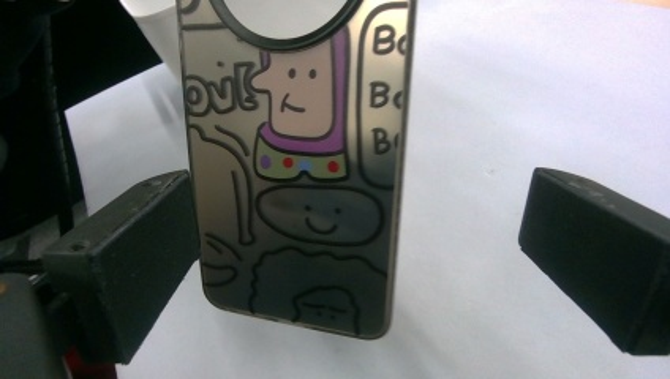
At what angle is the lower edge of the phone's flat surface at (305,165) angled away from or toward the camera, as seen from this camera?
away by 9°
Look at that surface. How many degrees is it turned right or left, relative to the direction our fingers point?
left by 15°
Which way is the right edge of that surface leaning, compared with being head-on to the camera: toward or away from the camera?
toward
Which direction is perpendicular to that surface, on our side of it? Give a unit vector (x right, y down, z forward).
[-0.26, 0.22, -0.94]
